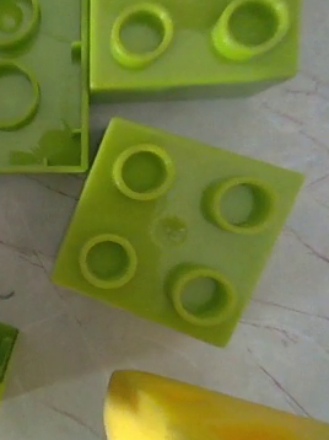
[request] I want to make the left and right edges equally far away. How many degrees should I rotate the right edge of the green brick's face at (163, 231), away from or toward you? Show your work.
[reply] Normal (right, down, forward): [0.16, 0.10, -0.98]
Result: turn it 9° toward me
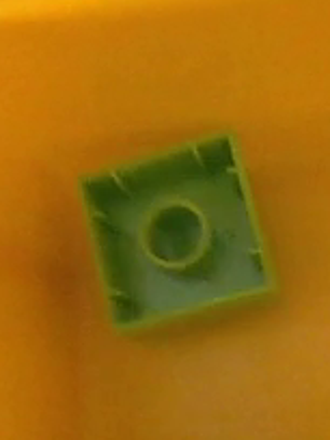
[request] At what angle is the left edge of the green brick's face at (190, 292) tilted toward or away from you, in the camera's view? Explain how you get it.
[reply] Normal (right, down, forward): [-0.21, -0.16, -0.97]
Result: 10° away
